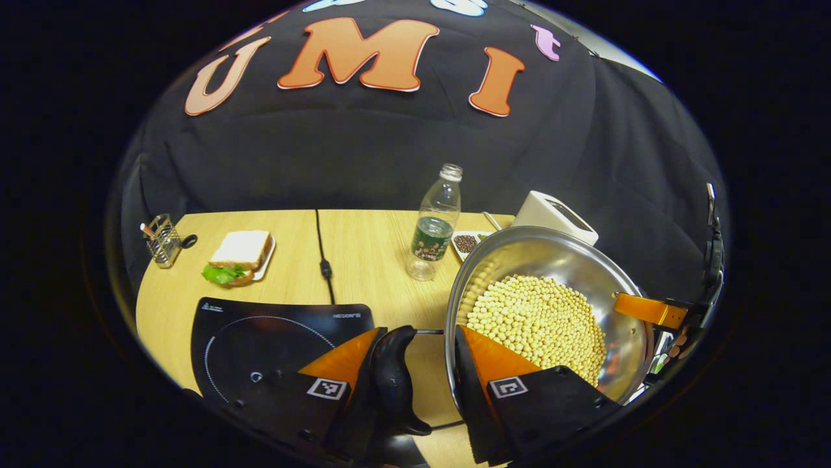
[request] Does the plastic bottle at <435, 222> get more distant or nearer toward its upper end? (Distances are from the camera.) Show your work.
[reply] Ends: upper <452, 164>; lower <416, 279>
Axis, lower to upper (right, down, forward): [0.21, -0.87, -0.44]
Result: nearer
